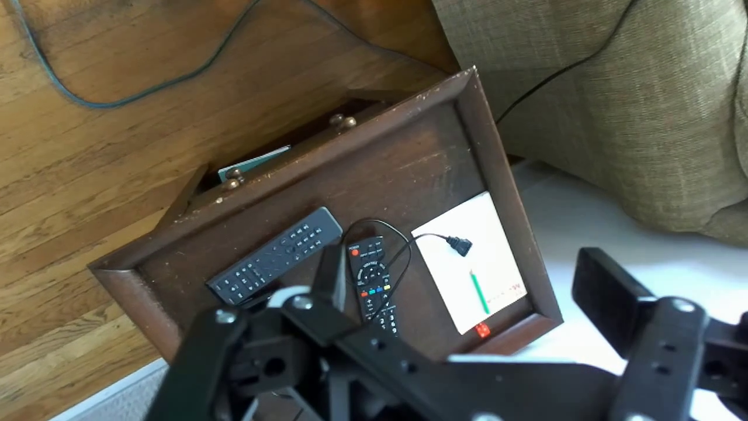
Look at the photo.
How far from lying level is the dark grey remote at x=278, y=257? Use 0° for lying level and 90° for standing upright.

3°

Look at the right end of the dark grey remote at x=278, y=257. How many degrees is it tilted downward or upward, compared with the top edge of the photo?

35° upward

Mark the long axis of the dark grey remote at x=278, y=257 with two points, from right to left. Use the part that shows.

x=334, y=217 and x=217, y=300

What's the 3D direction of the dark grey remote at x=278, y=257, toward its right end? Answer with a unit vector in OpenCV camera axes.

[0.82, -0.58, -0.01]

